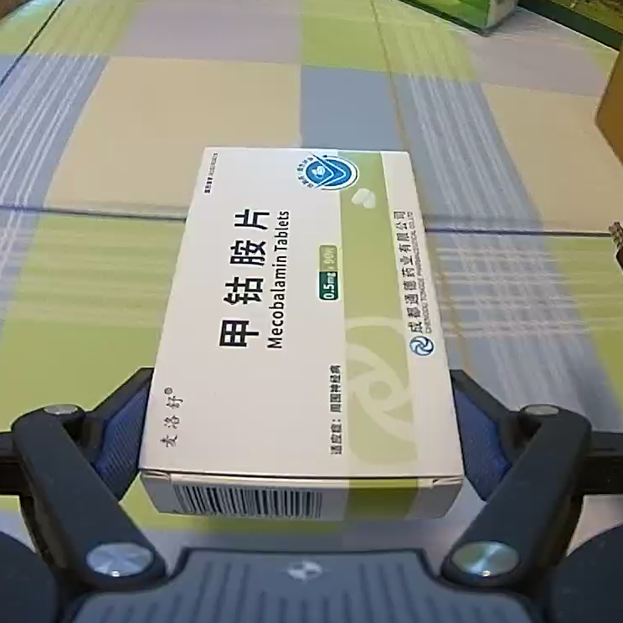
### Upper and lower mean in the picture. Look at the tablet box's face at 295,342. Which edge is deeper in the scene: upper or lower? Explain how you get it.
Normal (right, down, forward): [0.03, -0.64, -0.77]
Result: the upper edge

